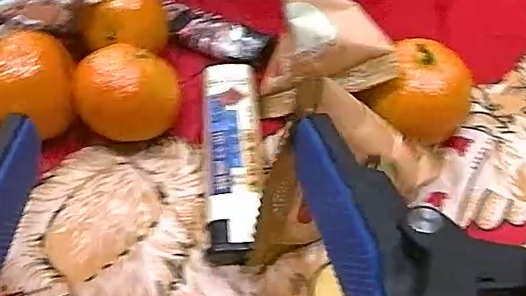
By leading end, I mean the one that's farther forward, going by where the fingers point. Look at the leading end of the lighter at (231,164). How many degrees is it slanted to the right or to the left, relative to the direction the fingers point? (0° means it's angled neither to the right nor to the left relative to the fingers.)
To the right by 4 degrees
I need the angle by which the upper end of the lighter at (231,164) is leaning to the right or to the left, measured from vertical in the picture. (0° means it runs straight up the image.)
To the left by 1 degree
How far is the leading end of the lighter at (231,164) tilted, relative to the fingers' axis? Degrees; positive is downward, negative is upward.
-23
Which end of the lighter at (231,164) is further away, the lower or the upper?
The upper end
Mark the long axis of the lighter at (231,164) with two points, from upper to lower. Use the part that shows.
(228,63) and (233,264)
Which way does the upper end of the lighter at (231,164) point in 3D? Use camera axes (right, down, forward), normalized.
[-0.07, -0.82, 0.57]
